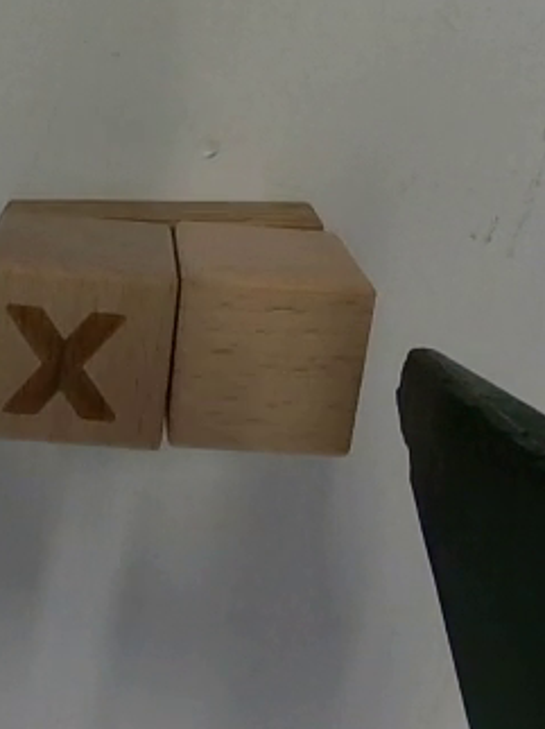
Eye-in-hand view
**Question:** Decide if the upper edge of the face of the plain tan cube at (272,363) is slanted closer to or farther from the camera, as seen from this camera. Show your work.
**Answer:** Normal (right, down, forward): [0.13, 0.41, -0.90]
Result: Closer to the camera

